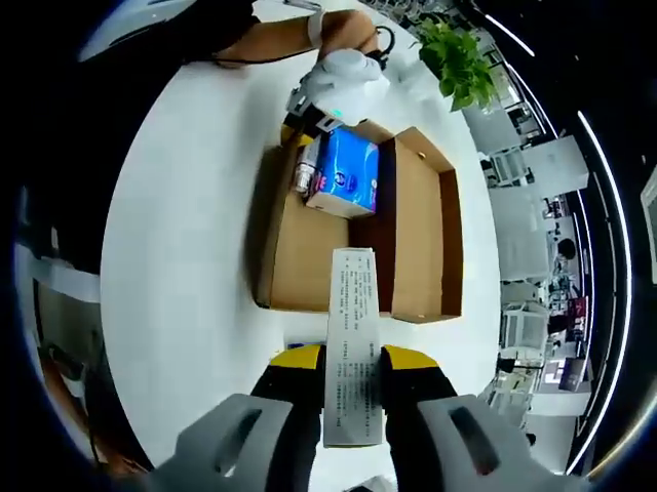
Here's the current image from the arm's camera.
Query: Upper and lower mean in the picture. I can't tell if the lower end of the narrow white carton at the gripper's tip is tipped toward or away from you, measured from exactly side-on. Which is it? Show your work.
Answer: Ends: lower (352, 447); upper (353, 248)
Axis, upper to lower (right, down, forward): [-0.07, 0.74, -0.67]
Result: toward
